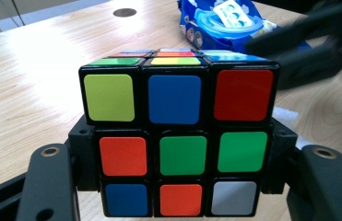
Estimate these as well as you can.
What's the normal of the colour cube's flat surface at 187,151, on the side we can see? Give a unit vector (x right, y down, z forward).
x=0.00, y=0.33, z=-0.95

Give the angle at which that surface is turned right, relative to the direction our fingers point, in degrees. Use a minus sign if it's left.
-5

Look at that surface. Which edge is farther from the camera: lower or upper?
Lower.

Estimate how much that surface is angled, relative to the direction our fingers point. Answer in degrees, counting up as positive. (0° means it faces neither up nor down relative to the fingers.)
-2

